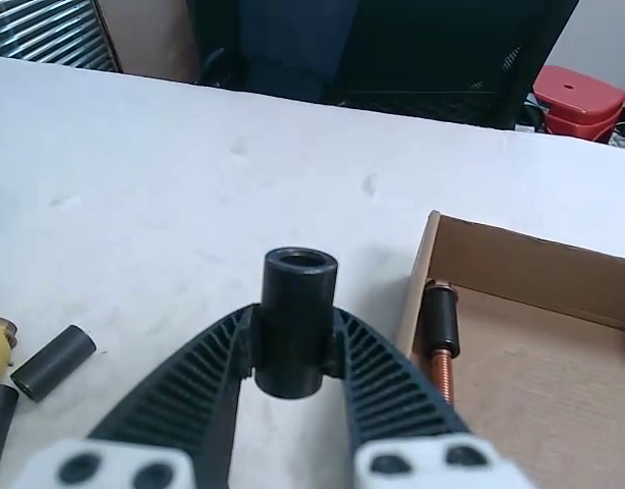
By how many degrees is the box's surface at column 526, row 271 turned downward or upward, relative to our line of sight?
41° down
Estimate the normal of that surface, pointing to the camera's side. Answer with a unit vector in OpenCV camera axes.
(-0.32, 0.62, -0.72)
